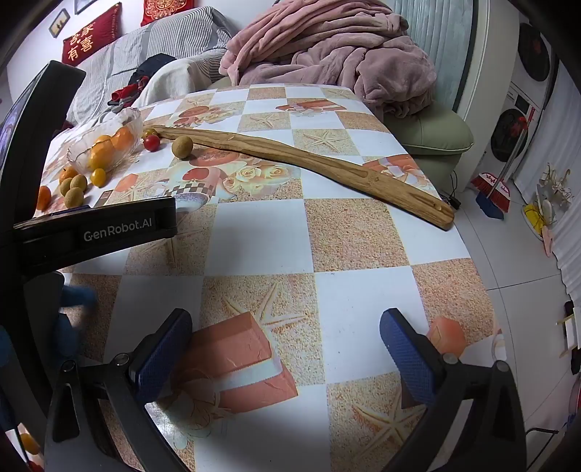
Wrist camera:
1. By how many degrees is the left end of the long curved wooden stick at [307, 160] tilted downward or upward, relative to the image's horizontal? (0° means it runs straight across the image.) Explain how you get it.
Ends: left [150, 130]; right [454, 220]
Result: 17° upward
